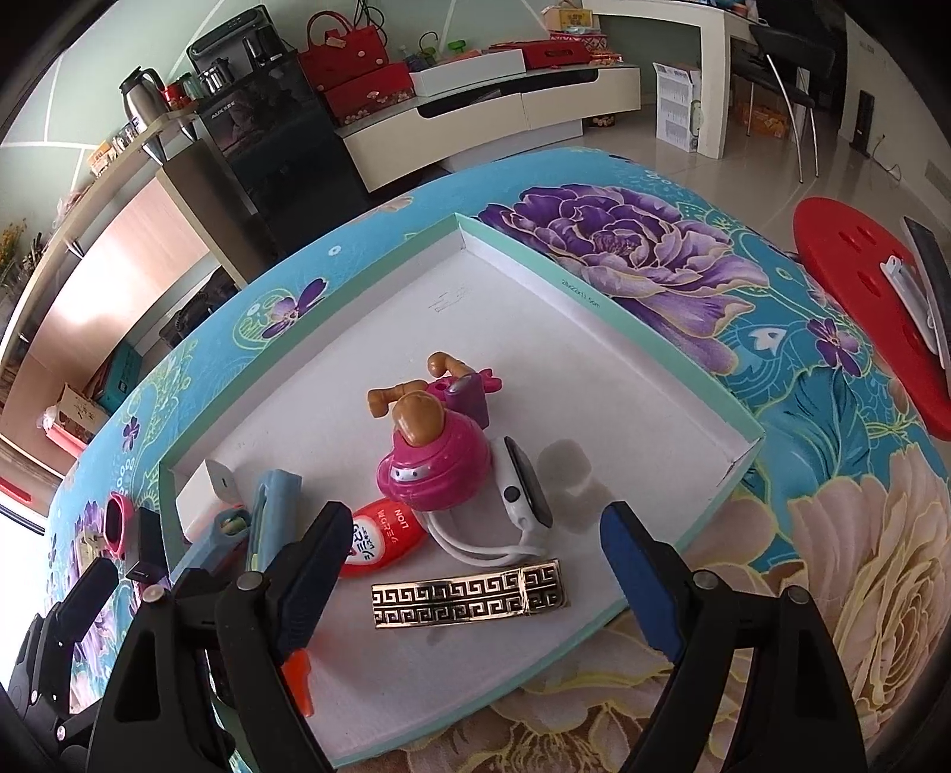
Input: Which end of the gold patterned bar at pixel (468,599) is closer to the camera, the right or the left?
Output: the right end
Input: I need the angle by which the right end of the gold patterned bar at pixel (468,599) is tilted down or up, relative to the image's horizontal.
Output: 8° up
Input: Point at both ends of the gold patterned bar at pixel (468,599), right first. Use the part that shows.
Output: (563,582) and (373,607)
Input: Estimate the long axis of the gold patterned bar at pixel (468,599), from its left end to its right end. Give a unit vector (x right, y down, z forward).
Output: x=0.96, y=-0.25, z=-0.12
